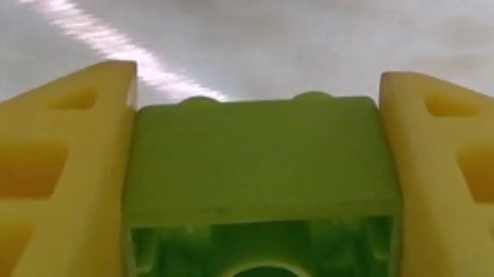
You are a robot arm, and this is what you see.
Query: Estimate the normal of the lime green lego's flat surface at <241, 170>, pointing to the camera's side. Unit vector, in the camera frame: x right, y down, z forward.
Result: (-0.03, -0.68, -0.73)
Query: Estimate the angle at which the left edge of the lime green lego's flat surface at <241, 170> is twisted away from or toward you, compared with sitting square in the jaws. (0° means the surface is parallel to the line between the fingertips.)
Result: 1° away.
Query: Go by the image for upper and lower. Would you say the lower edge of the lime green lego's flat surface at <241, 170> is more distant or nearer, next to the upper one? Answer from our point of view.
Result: Nearer.
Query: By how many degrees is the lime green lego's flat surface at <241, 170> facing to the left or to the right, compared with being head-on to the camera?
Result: 2° left.
